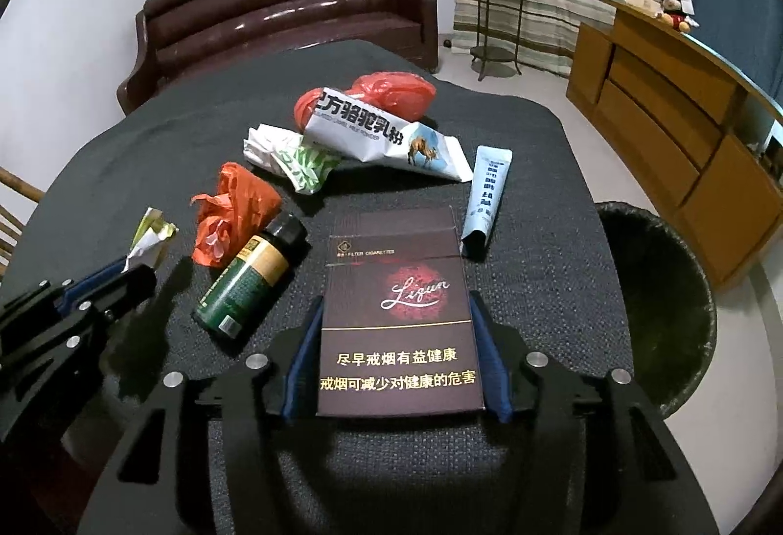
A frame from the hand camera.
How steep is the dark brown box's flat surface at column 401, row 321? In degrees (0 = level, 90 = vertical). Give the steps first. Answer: Normal (right, down, forward): x=-0.08, y=-0.52, z=-0.85
Up: x=-0.08, y=-0.52, z=-0.85
Result: 0 degrees
